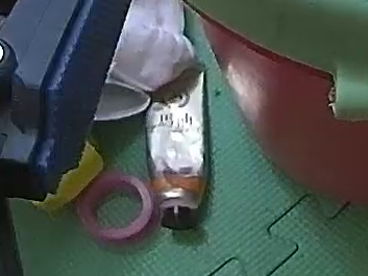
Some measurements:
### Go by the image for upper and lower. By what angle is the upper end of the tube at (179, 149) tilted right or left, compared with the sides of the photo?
0°

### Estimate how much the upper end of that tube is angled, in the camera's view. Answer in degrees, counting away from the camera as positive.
29

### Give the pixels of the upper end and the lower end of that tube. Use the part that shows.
(180, 68) and (179, 229)

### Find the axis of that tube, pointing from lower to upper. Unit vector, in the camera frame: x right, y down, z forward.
[0.02, -0.87, 0.49]

